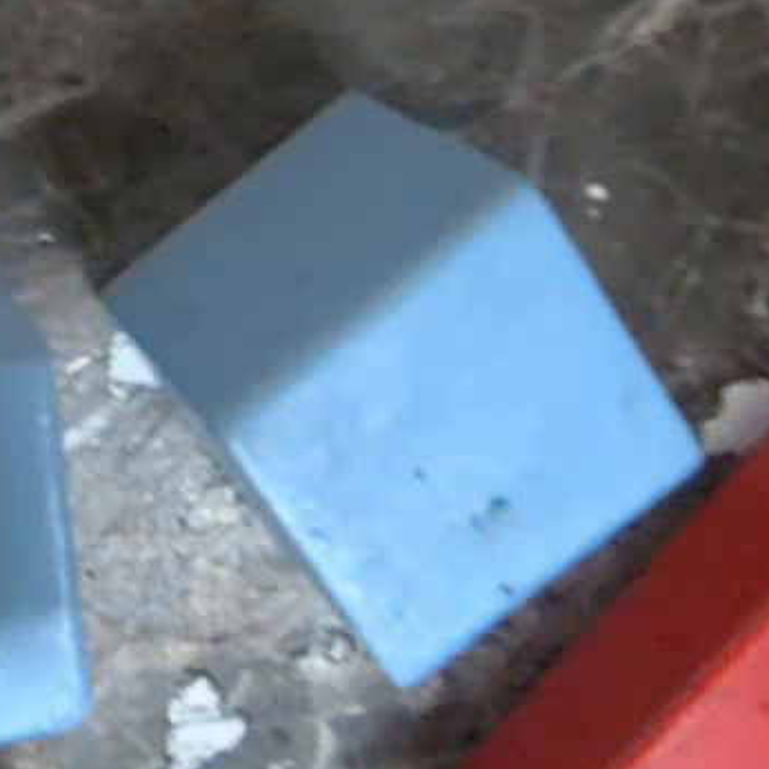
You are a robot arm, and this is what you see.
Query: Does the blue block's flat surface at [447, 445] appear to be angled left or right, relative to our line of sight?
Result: Right
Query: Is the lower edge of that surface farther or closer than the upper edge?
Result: Farther
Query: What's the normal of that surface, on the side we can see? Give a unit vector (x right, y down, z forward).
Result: x=0.45, y=0.39, z=-0.80
